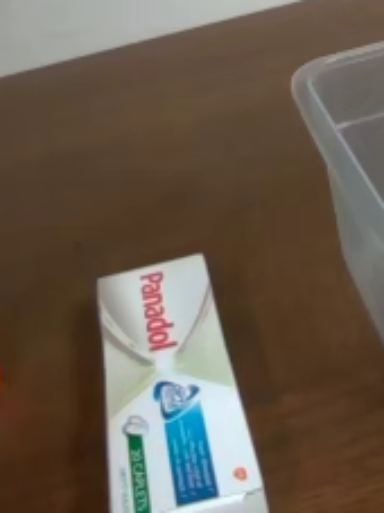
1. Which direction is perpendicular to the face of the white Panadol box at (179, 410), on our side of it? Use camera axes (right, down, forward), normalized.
[-0.17, -0.74, -0.65]
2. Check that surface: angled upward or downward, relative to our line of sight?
upward
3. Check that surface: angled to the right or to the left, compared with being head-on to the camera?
to the left
